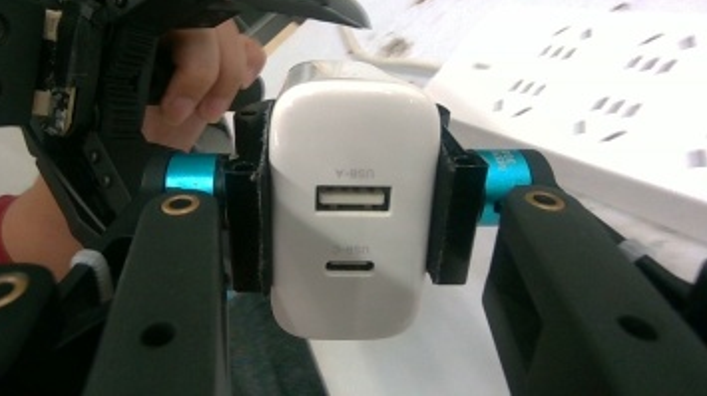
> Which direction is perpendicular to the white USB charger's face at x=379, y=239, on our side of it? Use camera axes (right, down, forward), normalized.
x=0.09, y=0.36, z=-0.93
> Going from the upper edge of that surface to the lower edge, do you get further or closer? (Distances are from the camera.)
Further.
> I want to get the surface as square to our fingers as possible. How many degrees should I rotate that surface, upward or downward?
Turn it 2° downward.
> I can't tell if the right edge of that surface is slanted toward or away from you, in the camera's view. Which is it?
Away from me.
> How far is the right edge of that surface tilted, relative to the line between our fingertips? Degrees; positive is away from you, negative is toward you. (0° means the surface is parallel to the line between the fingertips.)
-2
